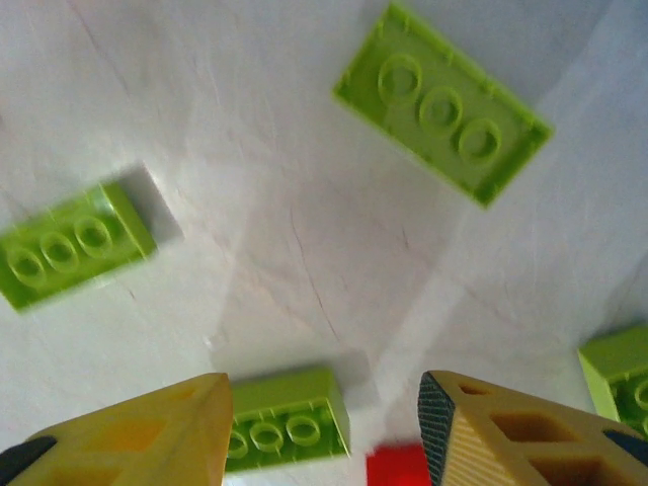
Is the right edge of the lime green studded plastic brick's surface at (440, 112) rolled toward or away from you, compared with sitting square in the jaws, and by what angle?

toward by 3 deg

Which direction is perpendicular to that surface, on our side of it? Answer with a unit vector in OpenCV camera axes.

(-0.04, 0.36, -0.93)

